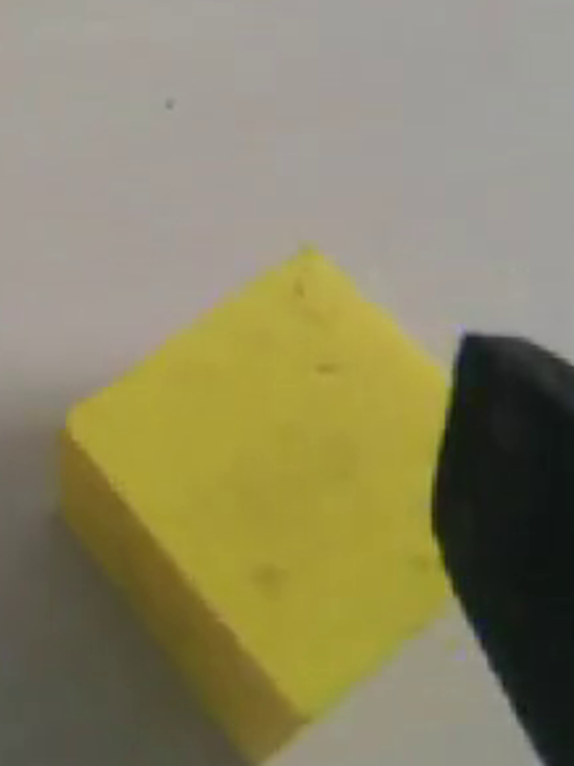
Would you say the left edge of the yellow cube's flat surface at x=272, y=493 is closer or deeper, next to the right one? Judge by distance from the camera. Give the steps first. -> Normal (right, down, forward): x=0.17, y=-0.38, z=-0.91
Result: closer
